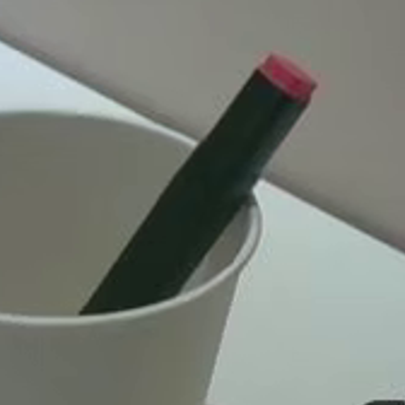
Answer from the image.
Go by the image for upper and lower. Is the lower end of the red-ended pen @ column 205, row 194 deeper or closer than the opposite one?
Deeper

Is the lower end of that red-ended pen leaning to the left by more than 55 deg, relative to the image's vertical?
No

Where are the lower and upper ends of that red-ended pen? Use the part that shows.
column 106, row 327 and column 299, row 67

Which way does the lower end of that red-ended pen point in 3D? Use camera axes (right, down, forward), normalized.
[-0.56, 0.79, 0.25]

